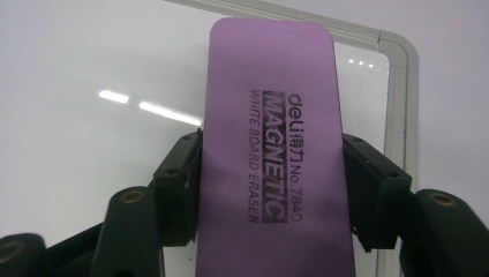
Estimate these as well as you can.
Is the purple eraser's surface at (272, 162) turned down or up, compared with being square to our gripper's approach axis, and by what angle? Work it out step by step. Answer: Normal (right, down, forward): x=0.06, y=-0.22, z=-0.97
Fingers: x=-0.01, y=-0.31, z=0.95
Result: 31 degrees up
